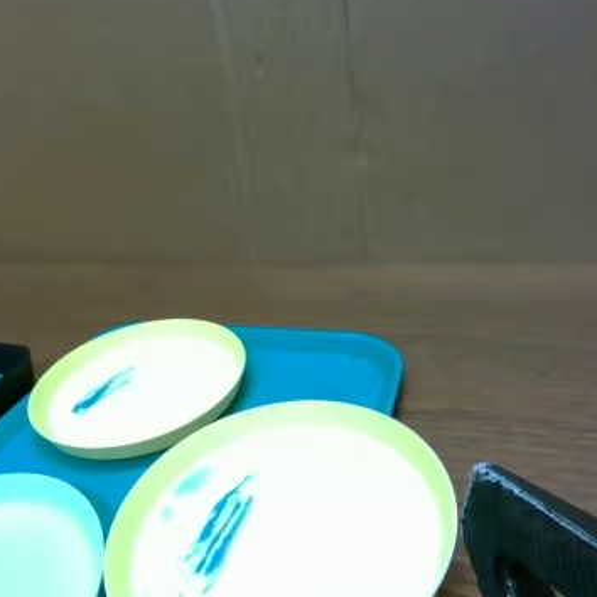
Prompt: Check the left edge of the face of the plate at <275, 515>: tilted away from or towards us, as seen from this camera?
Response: Away.

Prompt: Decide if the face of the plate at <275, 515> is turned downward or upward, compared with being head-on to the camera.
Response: Up.

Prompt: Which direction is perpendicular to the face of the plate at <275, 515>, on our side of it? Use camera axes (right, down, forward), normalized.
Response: (-0.16, -0.87, -0.47)

